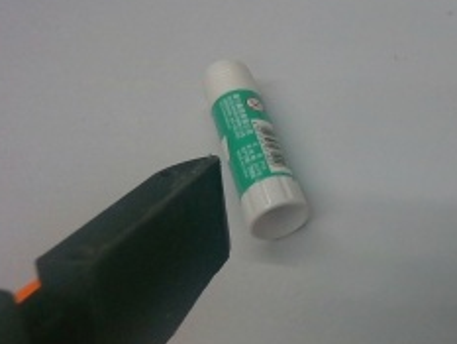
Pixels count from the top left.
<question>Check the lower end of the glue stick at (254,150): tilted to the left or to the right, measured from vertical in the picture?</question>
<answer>to the right</answer>
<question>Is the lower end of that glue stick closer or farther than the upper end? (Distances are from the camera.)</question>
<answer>closer</answer>
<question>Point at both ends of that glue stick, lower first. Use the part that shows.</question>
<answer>(284,236) and (222,60)</answer>
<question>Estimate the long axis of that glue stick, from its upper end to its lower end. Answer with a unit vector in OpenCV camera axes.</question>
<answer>[0.22, 0.75, -0.62]</answer>
